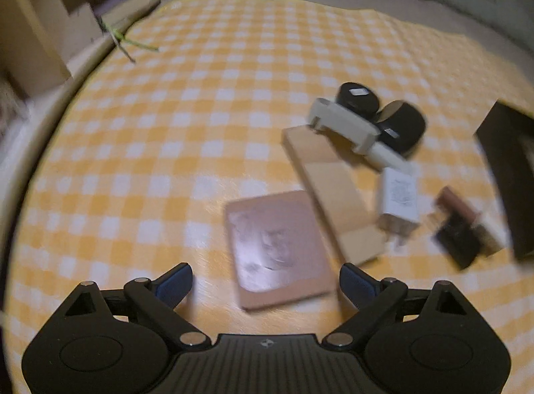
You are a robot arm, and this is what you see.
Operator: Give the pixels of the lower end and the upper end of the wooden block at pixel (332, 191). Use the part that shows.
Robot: (369, 260) and (291, 125)
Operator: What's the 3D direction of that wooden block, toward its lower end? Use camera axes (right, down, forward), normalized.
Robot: [0.37, 0.82, -0.44]
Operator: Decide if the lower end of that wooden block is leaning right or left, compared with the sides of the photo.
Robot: Right
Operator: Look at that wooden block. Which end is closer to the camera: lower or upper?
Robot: Lower
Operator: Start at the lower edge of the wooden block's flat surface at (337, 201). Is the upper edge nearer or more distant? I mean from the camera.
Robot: More distant
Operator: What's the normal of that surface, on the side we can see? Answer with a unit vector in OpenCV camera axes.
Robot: [0.02, -0.47, -0.88]
